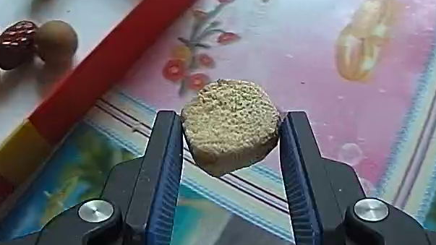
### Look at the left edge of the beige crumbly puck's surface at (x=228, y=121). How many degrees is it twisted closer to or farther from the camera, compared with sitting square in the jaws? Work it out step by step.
Normal (right, down, forward): [-0.04, -0.50, -0.87]
Line between the fingertips: [1.00, 0.00, -0.01]
Result: 2° farther

